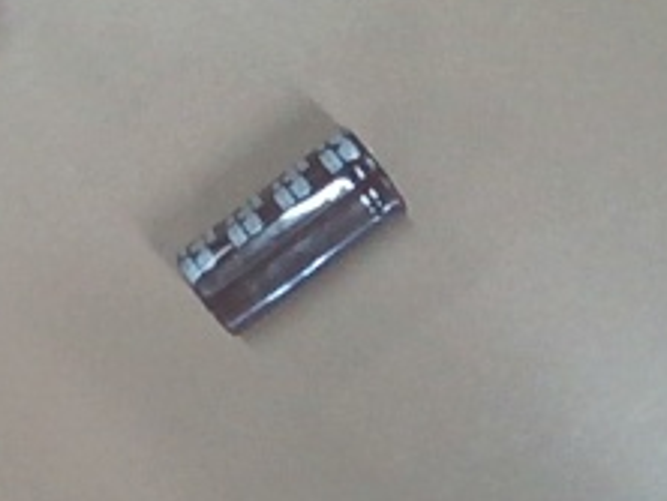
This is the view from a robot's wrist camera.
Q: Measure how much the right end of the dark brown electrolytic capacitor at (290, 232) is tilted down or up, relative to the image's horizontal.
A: up by 38°
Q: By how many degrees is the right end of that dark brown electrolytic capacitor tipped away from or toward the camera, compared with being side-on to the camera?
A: toward by 2°
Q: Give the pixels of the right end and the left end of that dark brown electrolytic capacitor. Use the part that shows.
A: (379, 163) and (203, 300)
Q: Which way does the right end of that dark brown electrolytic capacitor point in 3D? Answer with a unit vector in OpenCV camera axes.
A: (0.79, -0.61, -0.01)
